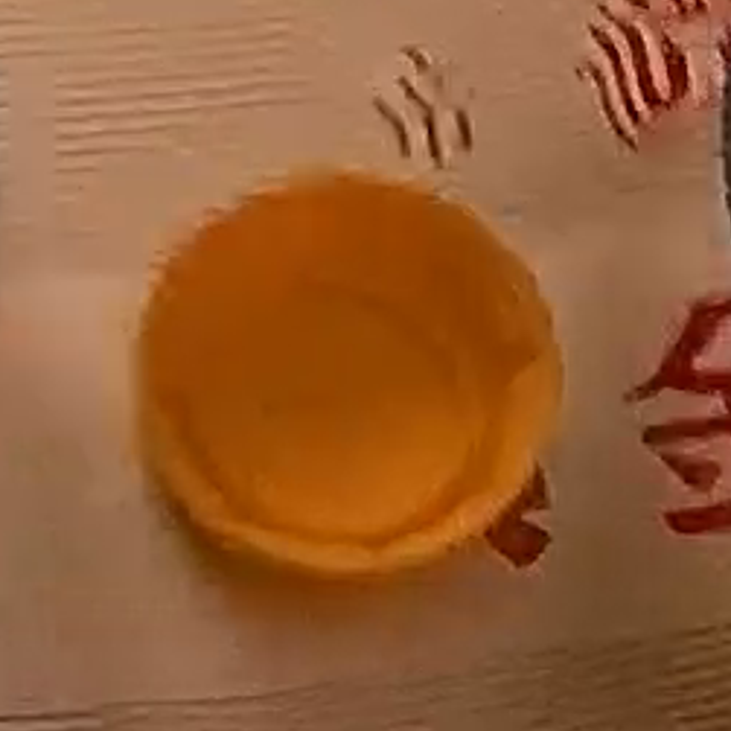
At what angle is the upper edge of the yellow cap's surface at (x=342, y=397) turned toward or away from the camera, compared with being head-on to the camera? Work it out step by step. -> Normal (right, down, forward): [0.15, -0.12, -0.98]
Result: 6° away from the camera
